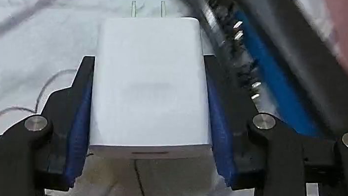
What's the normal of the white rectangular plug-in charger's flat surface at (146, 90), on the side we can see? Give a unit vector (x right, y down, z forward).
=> (0.10, -0.39, -0.92)
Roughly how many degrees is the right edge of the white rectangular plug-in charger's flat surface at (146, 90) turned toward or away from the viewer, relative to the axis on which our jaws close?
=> 0°
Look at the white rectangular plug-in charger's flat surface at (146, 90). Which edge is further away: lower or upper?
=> upper
